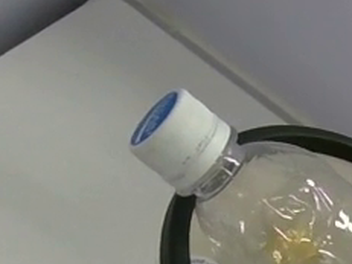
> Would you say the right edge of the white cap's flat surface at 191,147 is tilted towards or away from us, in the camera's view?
away
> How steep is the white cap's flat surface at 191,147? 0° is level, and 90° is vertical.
62 degrees
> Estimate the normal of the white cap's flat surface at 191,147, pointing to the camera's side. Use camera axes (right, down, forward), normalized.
(0.41, 0.34, -0.85)
